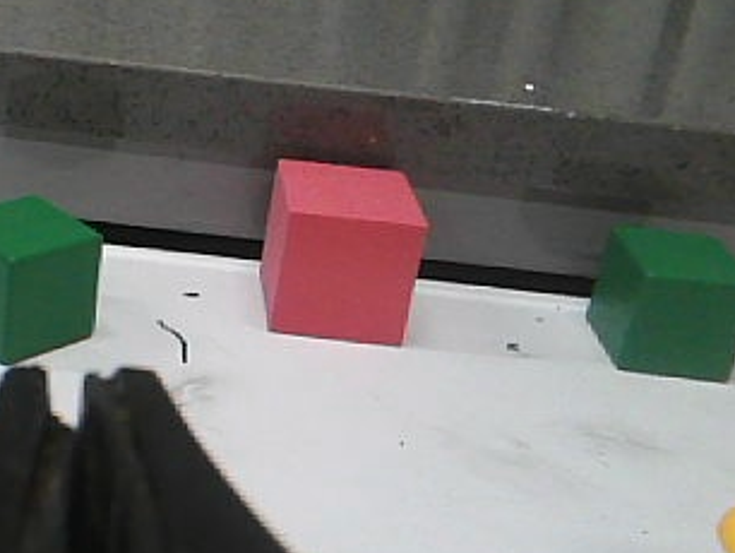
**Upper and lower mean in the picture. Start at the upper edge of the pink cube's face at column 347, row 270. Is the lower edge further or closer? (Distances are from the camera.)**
Further

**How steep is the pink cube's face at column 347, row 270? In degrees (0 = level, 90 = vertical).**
89°

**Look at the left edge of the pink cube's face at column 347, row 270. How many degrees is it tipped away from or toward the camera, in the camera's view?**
Toward the camera by 7°

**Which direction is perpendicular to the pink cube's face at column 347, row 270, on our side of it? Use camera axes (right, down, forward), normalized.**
x=0.12, y=0.47, z=-0.87

